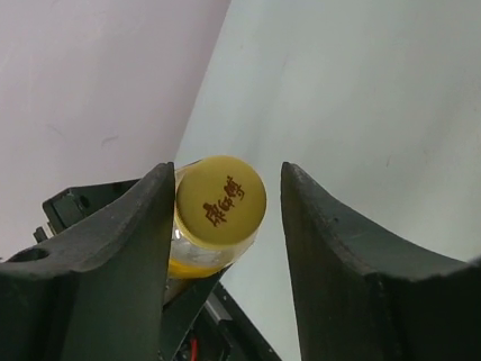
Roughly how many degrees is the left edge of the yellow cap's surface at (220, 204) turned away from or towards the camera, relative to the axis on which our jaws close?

towards by 10°

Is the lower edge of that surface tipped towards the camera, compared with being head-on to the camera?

yes

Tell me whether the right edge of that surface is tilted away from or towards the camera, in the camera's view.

away

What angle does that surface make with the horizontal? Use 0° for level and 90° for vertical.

67°

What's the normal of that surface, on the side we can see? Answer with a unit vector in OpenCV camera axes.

x=0.19, y=-0.27, z=-0.94

